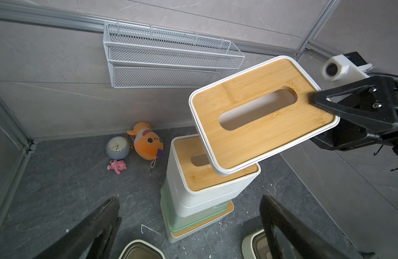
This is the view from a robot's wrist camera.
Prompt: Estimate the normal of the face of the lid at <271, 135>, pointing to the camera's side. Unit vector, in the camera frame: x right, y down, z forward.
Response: [-0.06, -0.34, -0.94]

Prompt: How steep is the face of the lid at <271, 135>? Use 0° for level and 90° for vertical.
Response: 31 degrees

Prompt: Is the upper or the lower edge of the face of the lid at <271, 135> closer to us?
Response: the lower edge

